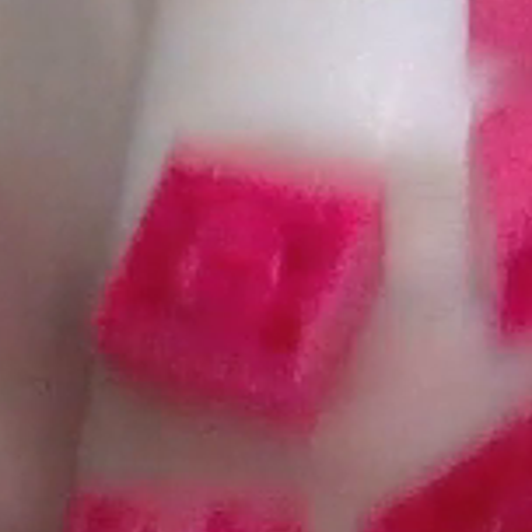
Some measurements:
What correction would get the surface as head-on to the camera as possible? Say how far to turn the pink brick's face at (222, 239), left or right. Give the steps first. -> Normal (right, down, forward): [-0.13, -0.48, -0.87]
Result: Turn it right by 11 degrees.
